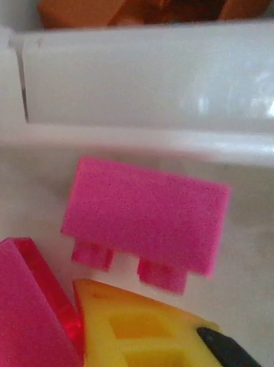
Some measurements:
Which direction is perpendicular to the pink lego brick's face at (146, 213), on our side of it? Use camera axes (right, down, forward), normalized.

[0.03, -0.16, -0.99]

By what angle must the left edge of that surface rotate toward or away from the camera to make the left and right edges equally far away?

turn it away from the camera by 3 degrees

